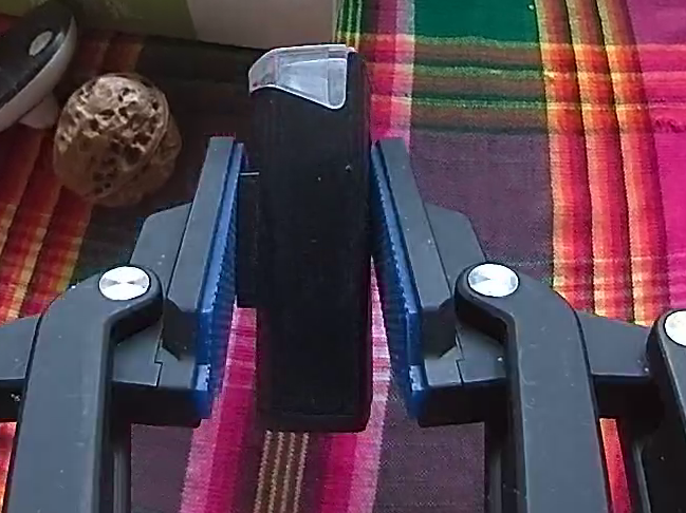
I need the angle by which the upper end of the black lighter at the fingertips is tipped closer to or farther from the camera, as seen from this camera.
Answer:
Closer by 3°
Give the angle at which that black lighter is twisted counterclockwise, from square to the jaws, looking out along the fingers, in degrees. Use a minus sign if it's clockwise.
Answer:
3
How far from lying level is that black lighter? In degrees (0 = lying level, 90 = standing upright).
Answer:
21°
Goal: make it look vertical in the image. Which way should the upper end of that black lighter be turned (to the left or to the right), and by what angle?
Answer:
Turn it right by 2°
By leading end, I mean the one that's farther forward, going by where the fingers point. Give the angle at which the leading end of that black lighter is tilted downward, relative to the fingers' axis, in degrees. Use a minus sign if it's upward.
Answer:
-56
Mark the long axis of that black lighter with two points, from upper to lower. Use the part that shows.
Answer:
(298, 46) and (313, 433)
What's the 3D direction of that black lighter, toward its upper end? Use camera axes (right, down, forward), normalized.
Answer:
(-0.04, -1.00, -0.07)
